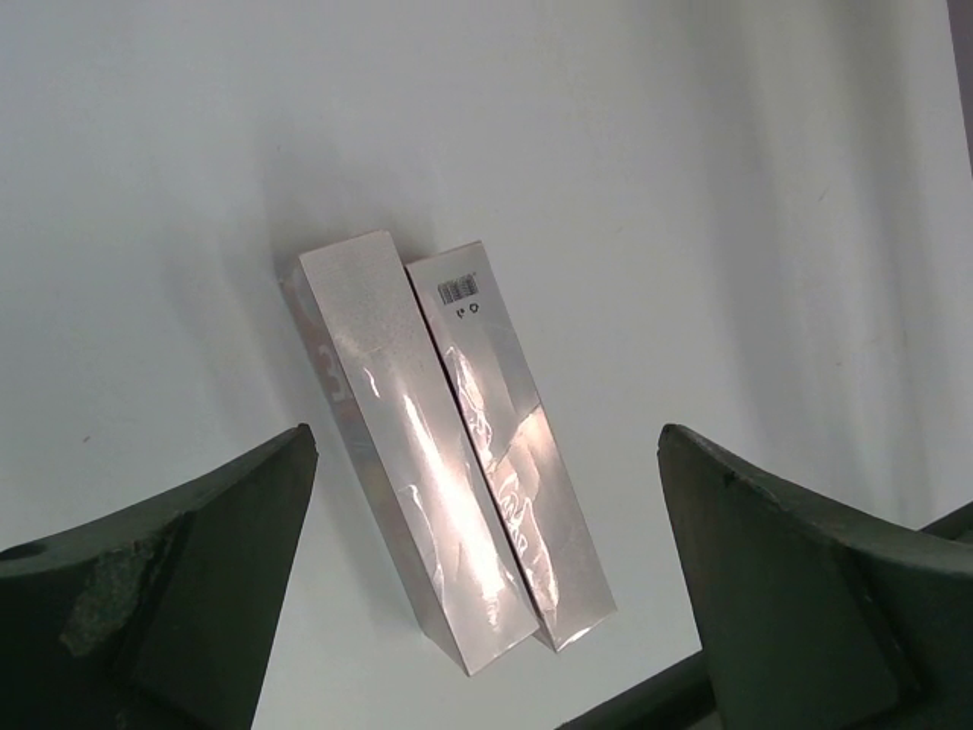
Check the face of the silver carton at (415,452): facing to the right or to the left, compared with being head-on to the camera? Right
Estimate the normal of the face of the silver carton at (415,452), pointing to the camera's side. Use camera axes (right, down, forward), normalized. [0.45, -0.06, -0.89]
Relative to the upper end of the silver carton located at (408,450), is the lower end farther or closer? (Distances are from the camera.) Farther
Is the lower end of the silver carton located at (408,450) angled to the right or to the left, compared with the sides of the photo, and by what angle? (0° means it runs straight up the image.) Right by 21°
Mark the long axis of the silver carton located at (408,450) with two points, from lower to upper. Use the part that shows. (491,664) and (329,245)
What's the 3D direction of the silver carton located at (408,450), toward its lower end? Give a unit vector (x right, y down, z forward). [0.34, 0.93, 0.10]
